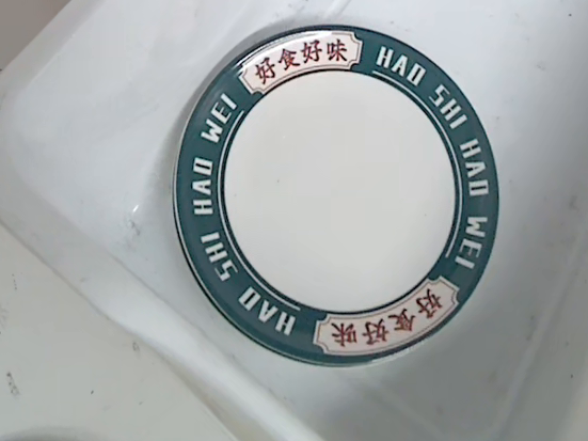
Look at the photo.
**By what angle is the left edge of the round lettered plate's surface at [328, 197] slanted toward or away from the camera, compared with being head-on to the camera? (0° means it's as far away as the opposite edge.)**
5° toward

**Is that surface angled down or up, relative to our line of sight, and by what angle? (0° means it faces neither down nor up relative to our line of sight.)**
18° up

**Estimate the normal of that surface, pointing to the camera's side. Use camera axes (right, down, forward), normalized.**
x=0.05, y=-0.28, z=-0.96

